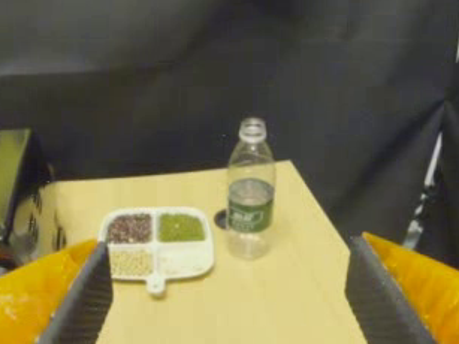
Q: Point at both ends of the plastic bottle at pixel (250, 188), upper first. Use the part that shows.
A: (254, 118) and (245, 258)
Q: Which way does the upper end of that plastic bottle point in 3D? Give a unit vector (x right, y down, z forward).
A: x=0.03, y=-0.89, z=-0.45
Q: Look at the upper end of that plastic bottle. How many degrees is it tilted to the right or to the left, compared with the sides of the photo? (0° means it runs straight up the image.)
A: Right by 3 deg
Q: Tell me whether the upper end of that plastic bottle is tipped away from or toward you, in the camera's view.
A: Toward
